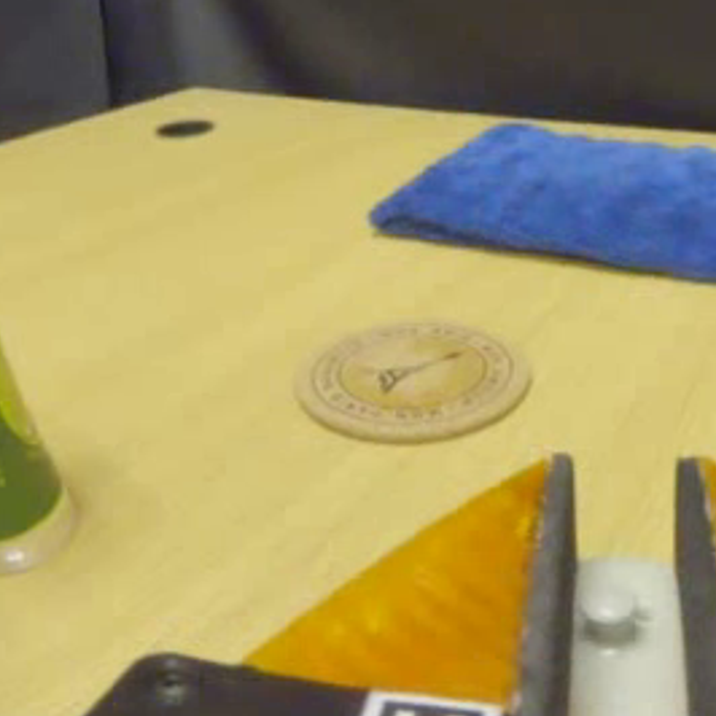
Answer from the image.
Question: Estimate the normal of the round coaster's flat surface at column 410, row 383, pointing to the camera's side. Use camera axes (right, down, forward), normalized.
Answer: [-0.14, -0.84, -0.52]

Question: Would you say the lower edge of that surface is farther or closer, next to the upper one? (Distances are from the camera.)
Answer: Closer

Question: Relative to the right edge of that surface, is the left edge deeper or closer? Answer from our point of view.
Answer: Deeper

